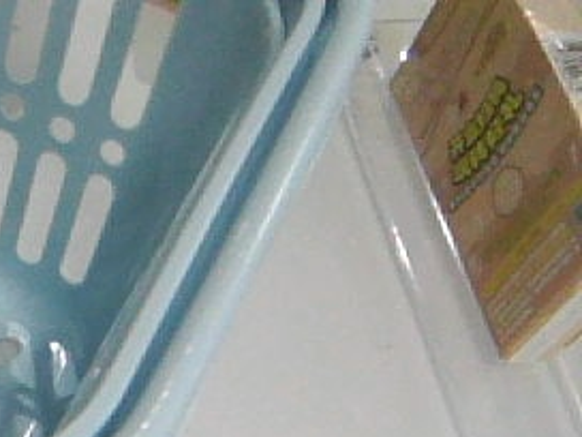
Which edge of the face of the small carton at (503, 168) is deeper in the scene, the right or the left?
The left edge.
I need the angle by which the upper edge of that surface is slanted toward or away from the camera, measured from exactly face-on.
Away from the camera by 4°.
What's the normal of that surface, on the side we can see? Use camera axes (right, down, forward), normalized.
[-0.91, -0.01, -0.41]
